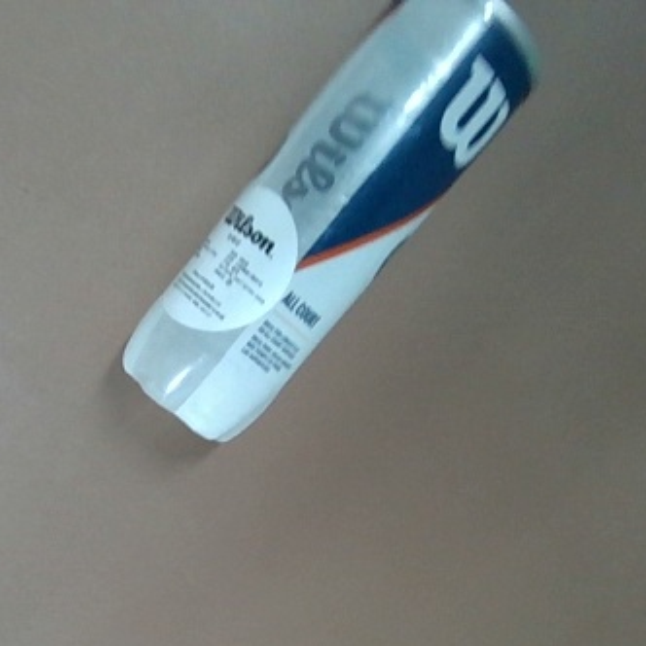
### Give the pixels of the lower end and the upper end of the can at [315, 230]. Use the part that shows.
[164, 408] and [507, 4]

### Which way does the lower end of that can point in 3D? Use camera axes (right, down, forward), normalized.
(-0.65, 0.75, -0.08)

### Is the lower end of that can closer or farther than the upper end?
closer

